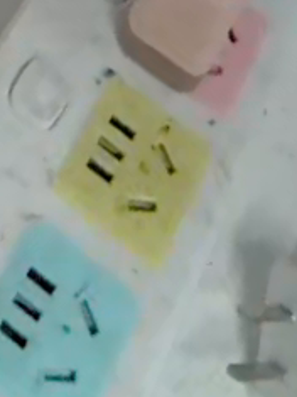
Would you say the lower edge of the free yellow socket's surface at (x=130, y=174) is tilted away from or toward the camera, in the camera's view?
Toward.

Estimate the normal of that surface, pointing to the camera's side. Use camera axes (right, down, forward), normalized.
(0.26, -0.33, -0.91)

